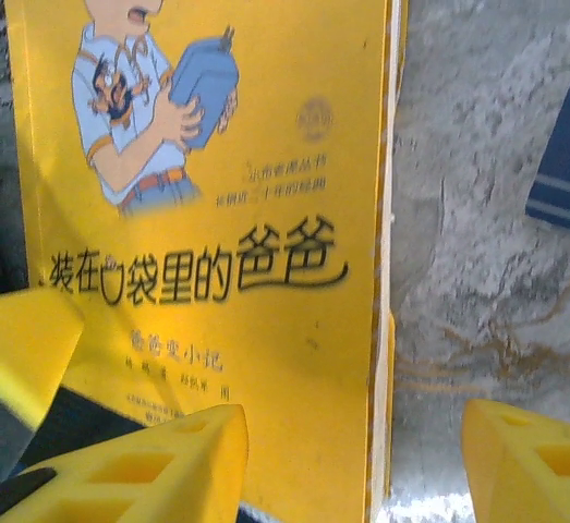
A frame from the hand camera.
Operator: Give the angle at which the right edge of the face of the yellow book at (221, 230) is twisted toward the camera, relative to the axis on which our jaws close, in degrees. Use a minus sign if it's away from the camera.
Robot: 26
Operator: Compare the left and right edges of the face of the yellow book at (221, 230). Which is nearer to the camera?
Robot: right
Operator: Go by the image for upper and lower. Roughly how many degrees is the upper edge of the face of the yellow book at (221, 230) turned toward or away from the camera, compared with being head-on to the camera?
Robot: toward by 2°
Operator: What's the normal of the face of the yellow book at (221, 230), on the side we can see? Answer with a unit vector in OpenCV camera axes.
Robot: (-0.57, 0.09, -0.82)
